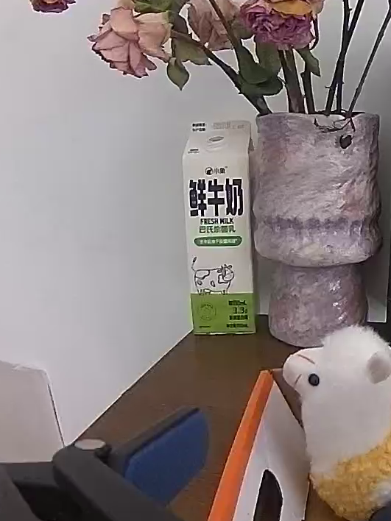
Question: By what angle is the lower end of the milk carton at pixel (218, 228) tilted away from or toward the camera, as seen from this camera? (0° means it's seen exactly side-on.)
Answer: away from the camera by 10 degrees

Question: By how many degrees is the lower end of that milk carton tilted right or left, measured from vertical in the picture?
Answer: right by 3 degrees

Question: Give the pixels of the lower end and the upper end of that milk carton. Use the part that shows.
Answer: (226, 334) and (215, 121)

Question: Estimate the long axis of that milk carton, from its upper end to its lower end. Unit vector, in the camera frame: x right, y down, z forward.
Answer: (0.08, 0.97, 0.23)

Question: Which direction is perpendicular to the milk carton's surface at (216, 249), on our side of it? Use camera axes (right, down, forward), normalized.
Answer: (-0.21, 0.25, -0.95)

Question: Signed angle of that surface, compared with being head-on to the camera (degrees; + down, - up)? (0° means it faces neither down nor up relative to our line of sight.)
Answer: 13

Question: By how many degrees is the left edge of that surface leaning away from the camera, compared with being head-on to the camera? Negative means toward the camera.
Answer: 11

